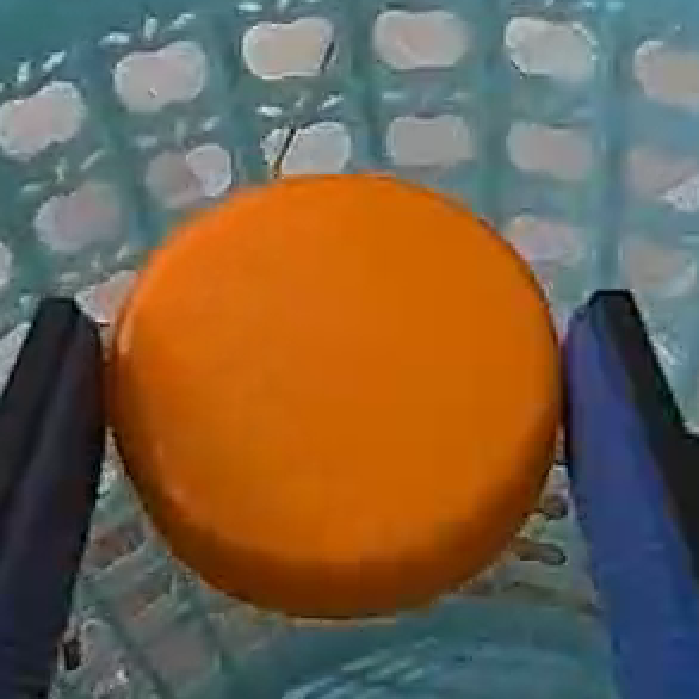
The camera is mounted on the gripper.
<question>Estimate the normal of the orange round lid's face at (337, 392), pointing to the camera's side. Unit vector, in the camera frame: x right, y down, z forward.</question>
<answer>(0.00, -0.48, -0.88)</answer>
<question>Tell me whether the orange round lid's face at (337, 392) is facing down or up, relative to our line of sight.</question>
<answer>up</answer>
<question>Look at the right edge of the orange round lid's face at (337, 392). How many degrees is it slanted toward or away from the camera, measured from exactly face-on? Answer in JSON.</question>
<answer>{"direction": "none", "degrees": 0}</answer>
